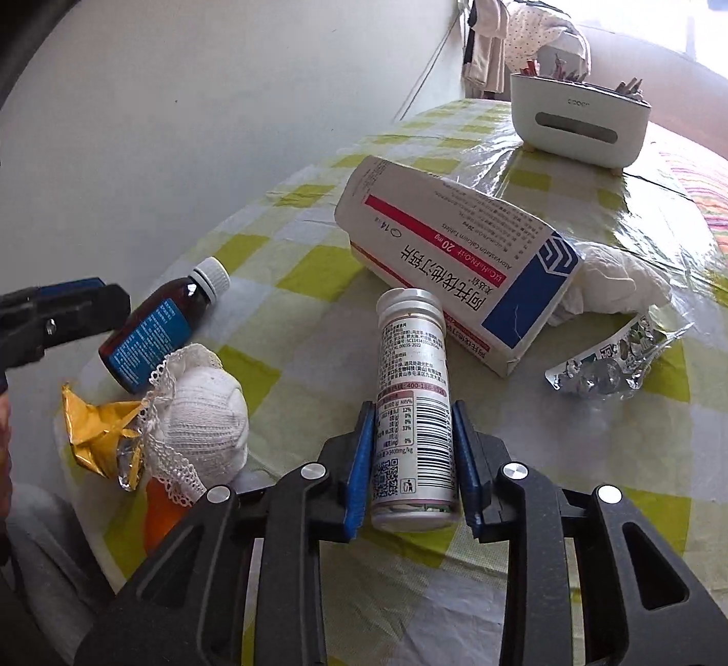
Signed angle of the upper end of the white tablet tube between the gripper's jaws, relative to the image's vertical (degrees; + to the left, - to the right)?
2

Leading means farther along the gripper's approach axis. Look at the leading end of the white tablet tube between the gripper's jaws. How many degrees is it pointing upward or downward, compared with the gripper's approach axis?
Upward by 32°

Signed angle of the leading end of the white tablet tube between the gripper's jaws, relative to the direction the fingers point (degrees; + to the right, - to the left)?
-1

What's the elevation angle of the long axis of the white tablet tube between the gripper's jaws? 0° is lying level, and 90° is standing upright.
4°

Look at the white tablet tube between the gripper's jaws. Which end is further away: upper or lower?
The upper end

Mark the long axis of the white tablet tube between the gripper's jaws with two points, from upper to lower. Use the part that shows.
(x=410, y=287) and (x=417, y=533)

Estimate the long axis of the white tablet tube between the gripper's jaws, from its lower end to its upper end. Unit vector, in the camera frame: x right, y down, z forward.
x=0.08, y=-0.72, z=0.69

